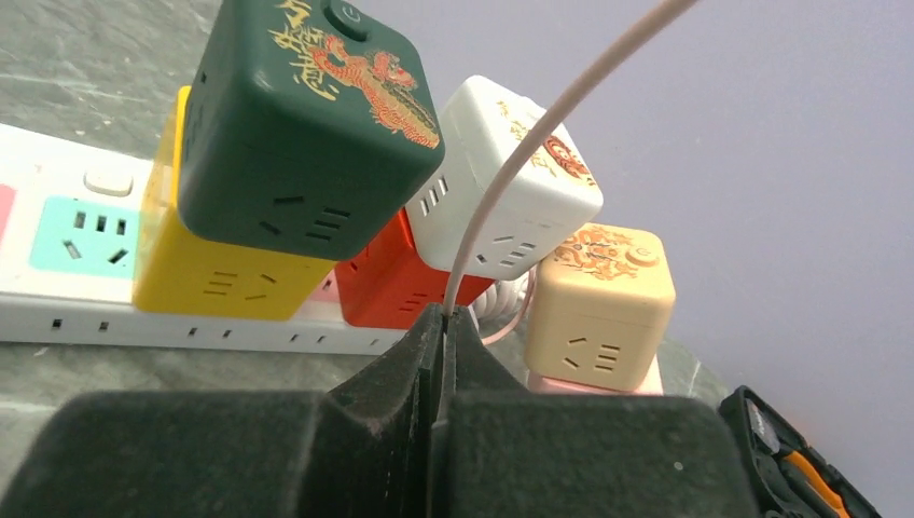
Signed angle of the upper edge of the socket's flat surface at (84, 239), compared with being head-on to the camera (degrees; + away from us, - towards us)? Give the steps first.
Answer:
Normal (right, down, forward): [0.60, -0.57, -0.56]
Result: 37
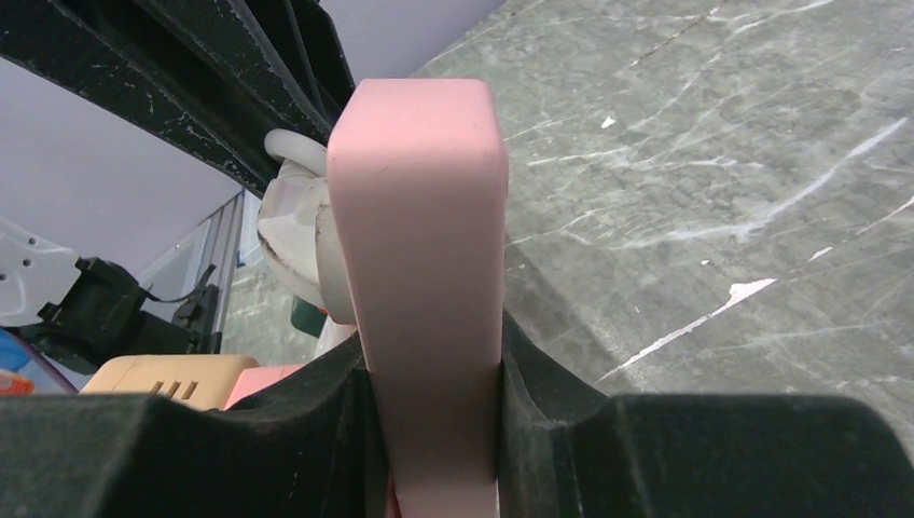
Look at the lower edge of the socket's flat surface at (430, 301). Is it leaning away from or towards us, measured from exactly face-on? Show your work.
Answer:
Normal (right, down, forward): [0.03, 0.54, -0.84]
Result: Away.
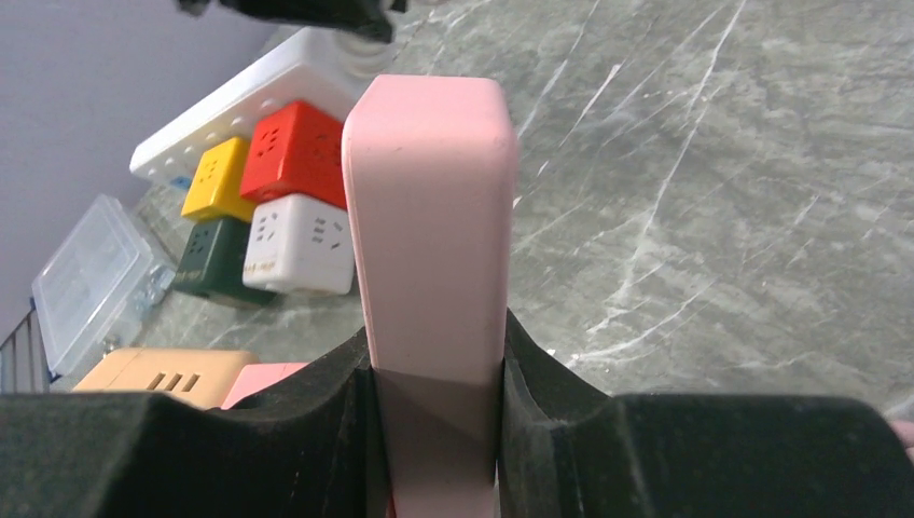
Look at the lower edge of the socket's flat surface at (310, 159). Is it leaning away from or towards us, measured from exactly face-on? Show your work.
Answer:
Normal (right, down, forward): [0.70, -0.13, -0.70]
Result: Towards.
